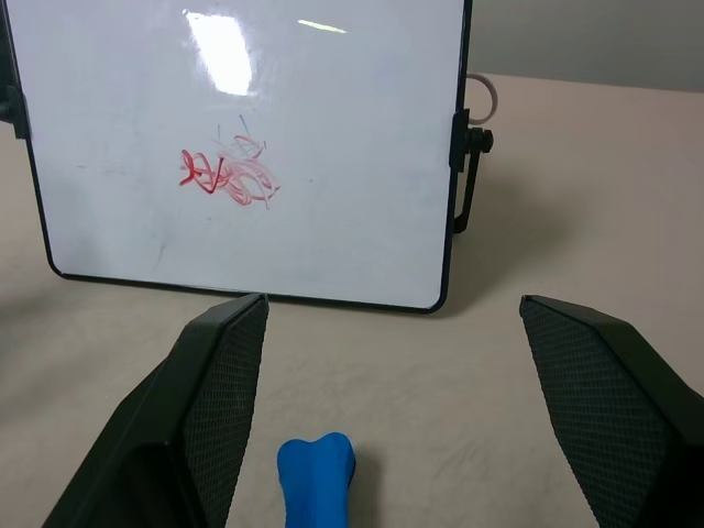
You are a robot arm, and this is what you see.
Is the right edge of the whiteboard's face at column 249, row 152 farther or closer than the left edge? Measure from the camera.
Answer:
closer
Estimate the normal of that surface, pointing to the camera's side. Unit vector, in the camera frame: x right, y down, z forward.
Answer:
[-0.18, 0.27, -0.95]
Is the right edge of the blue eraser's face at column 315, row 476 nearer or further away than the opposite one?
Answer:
nearer
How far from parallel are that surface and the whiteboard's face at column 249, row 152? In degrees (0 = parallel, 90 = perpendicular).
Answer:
61°
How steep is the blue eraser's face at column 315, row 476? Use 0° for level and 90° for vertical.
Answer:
7°
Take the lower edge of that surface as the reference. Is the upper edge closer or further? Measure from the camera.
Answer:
further
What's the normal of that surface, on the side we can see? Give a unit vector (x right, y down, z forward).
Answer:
[-0.17, -0.71, -0.68]
